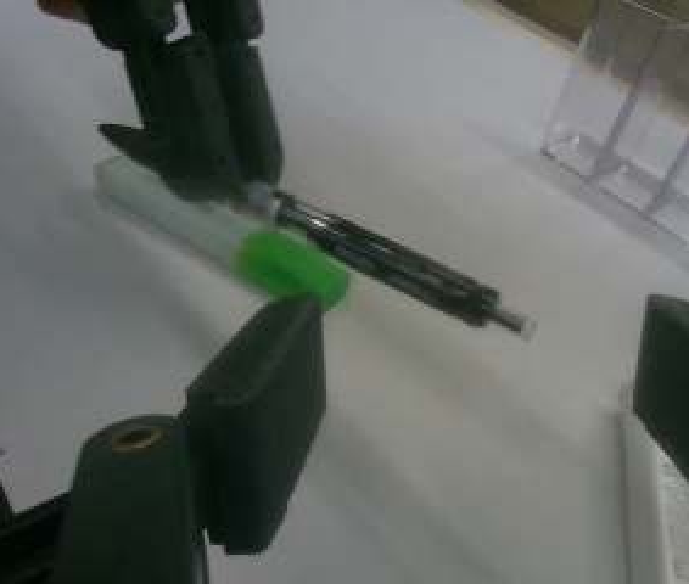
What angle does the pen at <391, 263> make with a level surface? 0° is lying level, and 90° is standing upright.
5 degrees
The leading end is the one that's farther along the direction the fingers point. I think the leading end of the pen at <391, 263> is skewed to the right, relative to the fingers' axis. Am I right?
no
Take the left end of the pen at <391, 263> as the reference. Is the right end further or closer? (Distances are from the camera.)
closer
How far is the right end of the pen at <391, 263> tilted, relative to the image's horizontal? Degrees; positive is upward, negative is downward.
-27
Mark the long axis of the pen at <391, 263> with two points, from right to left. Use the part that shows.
<531, 333> and <244, 189>
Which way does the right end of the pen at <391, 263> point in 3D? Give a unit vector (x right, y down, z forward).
x=0.79, y=0.44, z=-0.42
